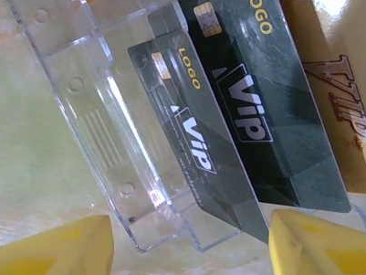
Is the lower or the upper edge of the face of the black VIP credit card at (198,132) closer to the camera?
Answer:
upper
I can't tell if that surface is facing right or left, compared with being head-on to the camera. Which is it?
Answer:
left
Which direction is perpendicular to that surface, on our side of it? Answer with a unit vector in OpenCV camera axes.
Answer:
(-0.77, 0.49, -0.40)
